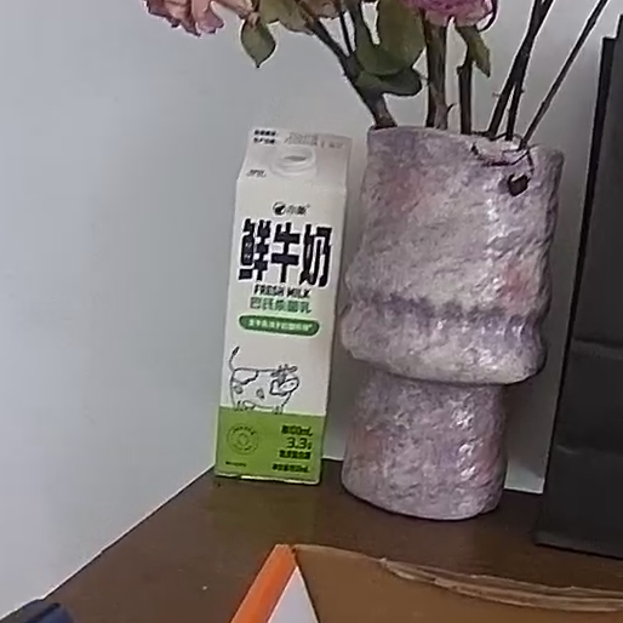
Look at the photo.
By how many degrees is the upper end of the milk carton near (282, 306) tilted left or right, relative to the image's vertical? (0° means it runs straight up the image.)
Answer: Right by 4 deg
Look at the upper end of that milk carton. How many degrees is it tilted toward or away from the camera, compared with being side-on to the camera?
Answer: Toward by 8 deg
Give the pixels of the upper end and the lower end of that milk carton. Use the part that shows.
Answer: (297, 130) and (270, 482)
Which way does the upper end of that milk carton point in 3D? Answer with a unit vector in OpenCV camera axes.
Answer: [0.08, -0.99, -0.13]
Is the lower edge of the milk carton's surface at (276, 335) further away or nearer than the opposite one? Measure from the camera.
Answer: Further away
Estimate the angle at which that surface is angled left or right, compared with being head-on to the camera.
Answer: Left by 5 deg
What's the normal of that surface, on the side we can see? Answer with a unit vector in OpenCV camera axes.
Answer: [-0.05, 0.14, -0.99]
